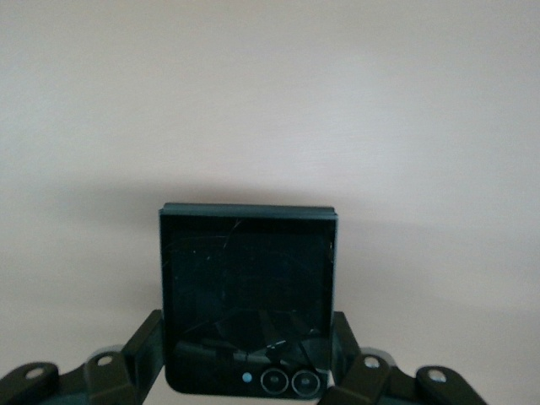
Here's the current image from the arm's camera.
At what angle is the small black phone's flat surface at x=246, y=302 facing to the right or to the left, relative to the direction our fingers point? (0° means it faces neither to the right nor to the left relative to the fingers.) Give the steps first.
Normal (right, down, forward): x=-0.06, y=0.09, z=-0.99
Fingers: x=0.00, y=-0.11, z=0.99
Result: To the left by 4°
